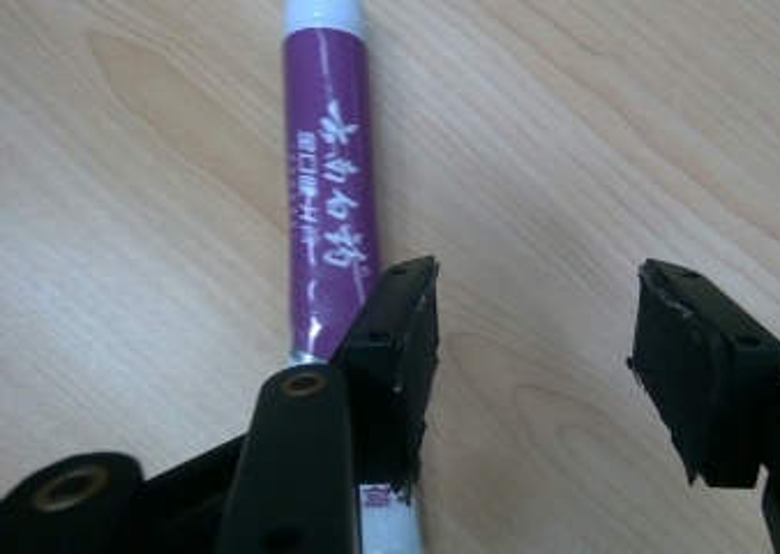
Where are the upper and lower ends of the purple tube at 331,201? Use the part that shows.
327,28 and 335,359
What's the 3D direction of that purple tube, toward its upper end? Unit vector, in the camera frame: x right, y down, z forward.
(-0.04, -0.99, 0.16)
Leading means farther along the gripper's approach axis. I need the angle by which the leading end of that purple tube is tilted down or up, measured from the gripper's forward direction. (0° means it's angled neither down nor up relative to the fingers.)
64° up.
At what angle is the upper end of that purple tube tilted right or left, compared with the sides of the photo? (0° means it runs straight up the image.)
1° left.
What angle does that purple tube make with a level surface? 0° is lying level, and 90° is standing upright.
3°.
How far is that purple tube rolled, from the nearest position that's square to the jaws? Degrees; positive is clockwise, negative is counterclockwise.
-5
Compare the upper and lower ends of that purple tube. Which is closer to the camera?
Lower.
